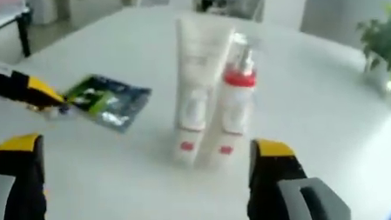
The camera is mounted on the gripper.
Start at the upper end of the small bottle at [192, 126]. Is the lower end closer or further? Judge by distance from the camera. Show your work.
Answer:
Ends: lower [183, 164]; upper [199, 88]
Axis, upper to lower (right, down, forward): x=-0.14, y=0.79, z=0.59
Result: further
